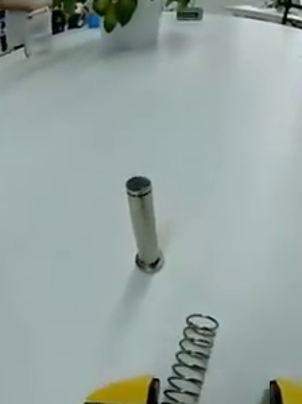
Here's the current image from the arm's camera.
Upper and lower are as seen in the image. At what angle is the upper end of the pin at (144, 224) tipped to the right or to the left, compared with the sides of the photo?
to the left by 8°

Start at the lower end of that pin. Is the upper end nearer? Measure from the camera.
yes

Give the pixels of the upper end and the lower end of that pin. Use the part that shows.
(138, 175) and (151, 272)

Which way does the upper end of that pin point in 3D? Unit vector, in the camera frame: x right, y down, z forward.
(-0.07, -0.73, -0.68)

